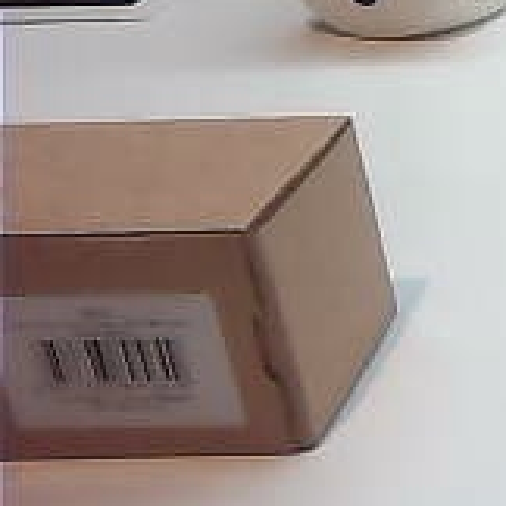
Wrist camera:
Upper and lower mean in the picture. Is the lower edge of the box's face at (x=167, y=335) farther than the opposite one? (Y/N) Y
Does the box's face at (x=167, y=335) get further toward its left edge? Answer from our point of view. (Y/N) Y
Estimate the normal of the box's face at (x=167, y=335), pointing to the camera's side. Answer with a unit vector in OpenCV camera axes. x=-0.41, y=0.49, z=-0.77
